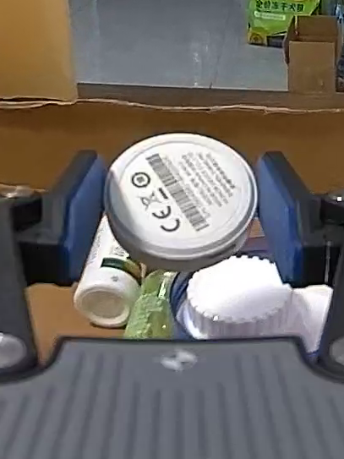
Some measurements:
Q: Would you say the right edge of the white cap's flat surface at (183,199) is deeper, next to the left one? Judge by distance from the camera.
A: Yes
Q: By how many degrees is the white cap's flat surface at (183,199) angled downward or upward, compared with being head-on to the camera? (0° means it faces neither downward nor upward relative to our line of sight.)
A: 42° up
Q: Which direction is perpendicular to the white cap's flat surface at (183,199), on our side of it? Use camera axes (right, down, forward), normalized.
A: [0.10, -0.63, -0.77]
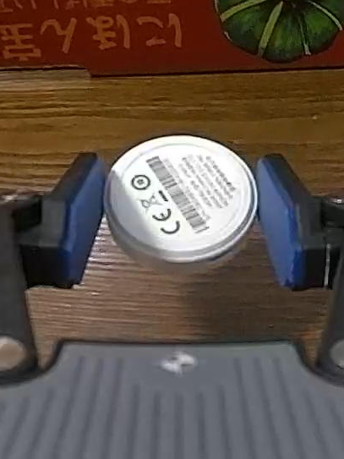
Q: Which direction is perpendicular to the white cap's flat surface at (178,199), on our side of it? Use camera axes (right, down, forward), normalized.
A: [0.02, -0.56, -0.83]
